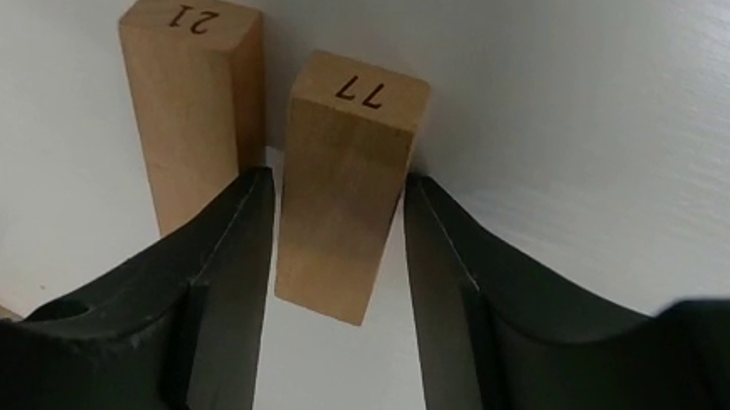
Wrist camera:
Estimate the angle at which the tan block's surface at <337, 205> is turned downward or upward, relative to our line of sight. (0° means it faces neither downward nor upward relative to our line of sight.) 50 deg downward
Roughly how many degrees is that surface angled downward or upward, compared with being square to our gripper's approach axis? 10 deg upward
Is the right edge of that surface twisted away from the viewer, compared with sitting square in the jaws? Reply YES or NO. NO
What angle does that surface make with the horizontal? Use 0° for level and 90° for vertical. 3 deg
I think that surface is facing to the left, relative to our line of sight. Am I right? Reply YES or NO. YES
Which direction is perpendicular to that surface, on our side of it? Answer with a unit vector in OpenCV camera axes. [-0.24, 0.74, -0.63]
